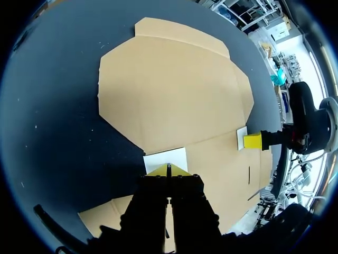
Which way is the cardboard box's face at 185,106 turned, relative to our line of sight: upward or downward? up
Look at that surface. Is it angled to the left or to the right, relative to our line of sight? right
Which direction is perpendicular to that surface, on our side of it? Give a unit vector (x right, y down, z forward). x=0.39, y=-0.07, z=-0.92
